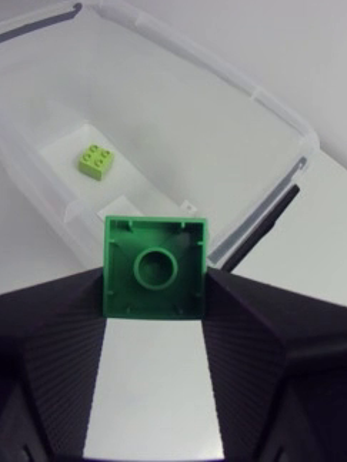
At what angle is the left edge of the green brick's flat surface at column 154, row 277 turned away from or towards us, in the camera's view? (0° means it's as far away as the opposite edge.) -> towards by 2 degrees
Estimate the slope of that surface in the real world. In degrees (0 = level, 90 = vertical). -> 20 degrees
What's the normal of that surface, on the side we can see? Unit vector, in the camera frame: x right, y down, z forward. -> [0.08, -0.16, -0.98]
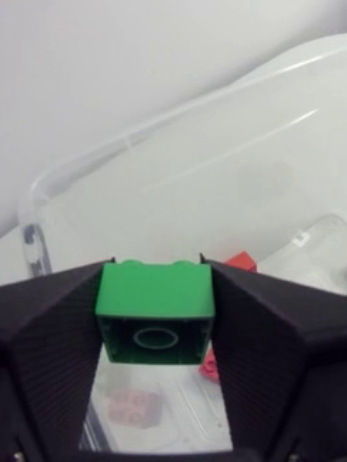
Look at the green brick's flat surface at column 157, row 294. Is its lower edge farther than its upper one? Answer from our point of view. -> no
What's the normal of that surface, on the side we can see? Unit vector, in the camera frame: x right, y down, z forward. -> [-0.01, -0.61, -0.80]
